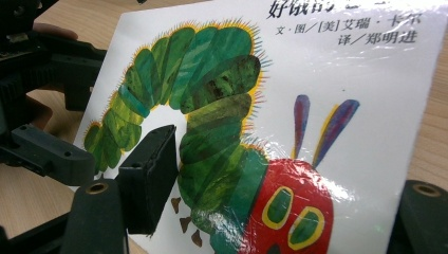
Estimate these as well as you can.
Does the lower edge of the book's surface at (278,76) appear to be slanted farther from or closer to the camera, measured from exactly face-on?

Closer to the camera.

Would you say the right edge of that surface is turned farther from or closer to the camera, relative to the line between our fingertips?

Closer to the camera.

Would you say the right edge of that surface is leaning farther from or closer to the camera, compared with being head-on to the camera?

Closer to the camera.

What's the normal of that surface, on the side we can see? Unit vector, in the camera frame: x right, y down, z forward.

[-0.46, -0.19, -0.87]

